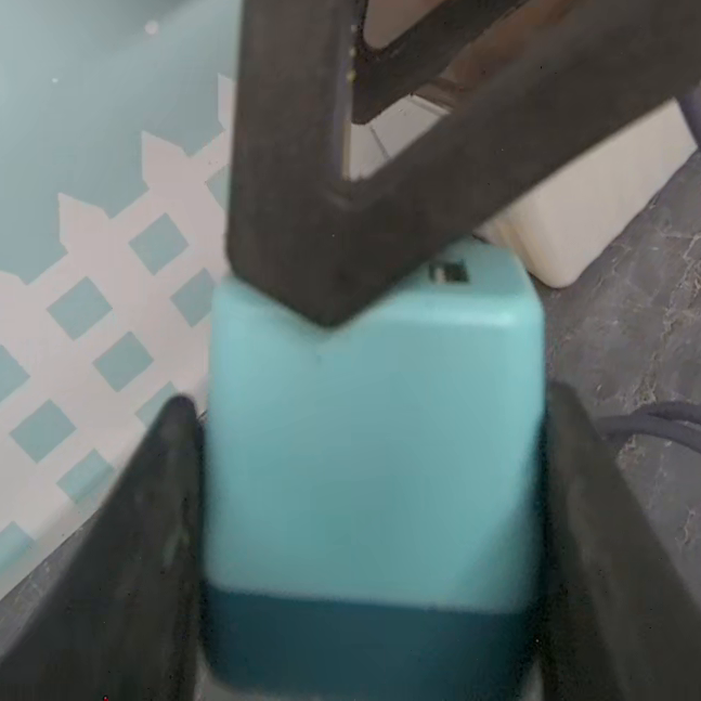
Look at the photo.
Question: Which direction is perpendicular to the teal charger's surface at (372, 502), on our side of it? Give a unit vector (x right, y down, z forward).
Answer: [-0.07, 0.36, -0.93]

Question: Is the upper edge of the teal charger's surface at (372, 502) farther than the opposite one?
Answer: no

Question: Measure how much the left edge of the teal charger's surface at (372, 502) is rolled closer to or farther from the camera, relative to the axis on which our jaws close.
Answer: 3° farther

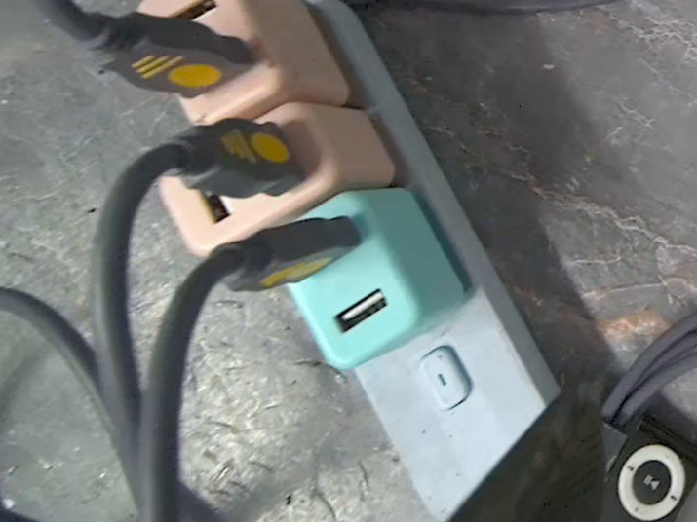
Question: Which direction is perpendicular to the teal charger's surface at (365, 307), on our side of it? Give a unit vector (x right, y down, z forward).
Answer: [-0.34, 0.17, -0.93]

